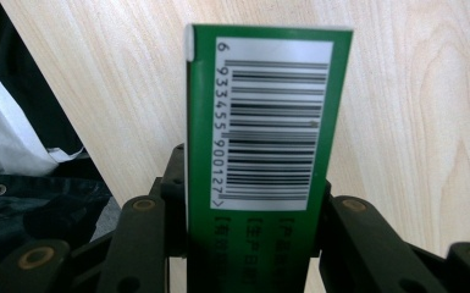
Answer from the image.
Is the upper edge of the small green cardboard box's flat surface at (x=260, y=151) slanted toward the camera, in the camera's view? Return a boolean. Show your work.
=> Normal (right, down, forward): [0.09, 0.33, -0.94]
Result: true
